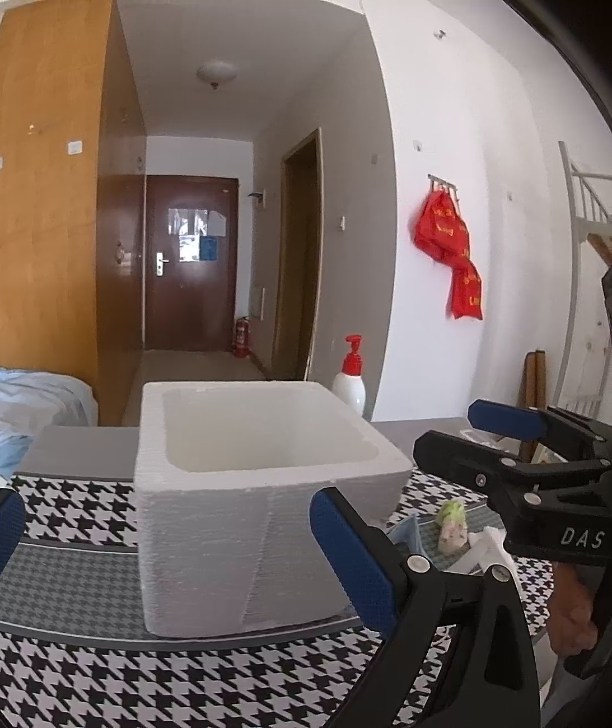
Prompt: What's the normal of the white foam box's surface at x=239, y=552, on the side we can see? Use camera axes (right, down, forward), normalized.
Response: [0.40, 0.28, -0.87]

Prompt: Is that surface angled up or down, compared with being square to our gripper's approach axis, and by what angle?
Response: 5° down

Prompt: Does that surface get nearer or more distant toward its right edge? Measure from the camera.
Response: More distant

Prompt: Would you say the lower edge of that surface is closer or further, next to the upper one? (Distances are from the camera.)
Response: Further

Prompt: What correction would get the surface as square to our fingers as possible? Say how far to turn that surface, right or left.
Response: Turn it 1° left

